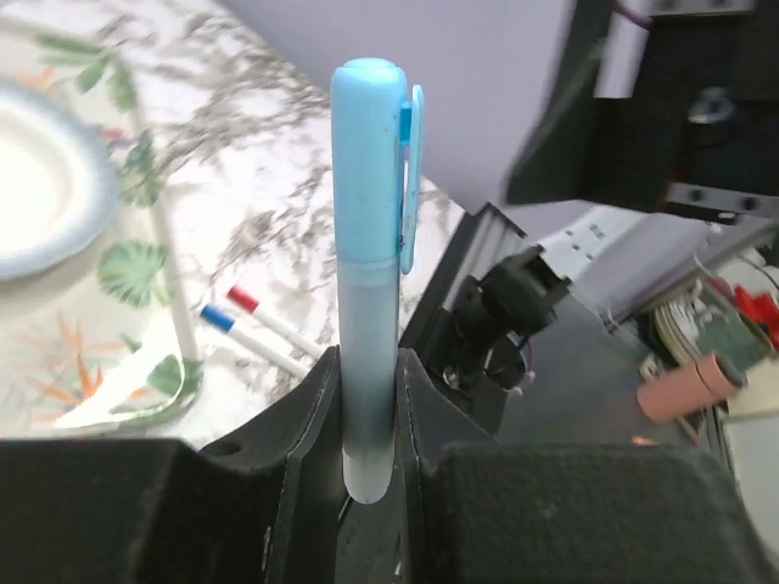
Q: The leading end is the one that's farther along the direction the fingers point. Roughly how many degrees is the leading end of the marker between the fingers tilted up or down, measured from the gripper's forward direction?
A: 68 deg up
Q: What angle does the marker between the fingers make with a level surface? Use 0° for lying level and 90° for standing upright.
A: 53 deg
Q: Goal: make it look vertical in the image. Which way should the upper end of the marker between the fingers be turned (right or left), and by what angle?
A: turn it 2 deg left
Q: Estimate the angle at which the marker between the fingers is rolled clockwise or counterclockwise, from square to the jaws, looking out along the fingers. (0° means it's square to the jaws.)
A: 3 deg clockwise
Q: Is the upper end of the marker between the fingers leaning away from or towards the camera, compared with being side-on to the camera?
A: towards the camera
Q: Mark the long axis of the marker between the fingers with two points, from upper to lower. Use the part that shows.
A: x=380, y=59 and x=366, y=503
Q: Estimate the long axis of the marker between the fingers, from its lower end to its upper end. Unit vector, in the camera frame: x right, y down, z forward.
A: [0.04, -0.89, -0.45]
